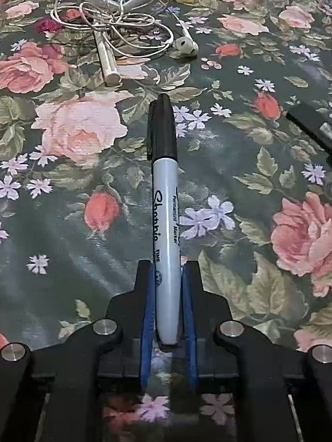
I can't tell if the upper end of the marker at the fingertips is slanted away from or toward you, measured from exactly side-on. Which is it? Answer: away from me
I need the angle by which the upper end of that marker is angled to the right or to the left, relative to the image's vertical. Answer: to the left by 2 degrees
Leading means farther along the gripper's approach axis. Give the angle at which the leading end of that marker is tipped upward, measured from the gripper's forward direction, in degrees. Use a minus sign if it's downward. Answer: 48
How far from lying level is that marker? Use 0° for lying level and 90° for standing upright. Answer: 0 degrees
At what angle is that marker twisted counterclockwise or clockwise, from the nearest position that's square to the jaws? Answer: counterclockwise by 3 degrees
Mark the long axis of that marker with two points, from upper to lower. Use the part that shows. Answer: (162, 93) and (169, 350)
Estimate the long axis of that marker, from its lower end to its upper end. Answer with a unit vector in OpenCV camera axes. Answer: (-0.03, -0.92, 0.38)
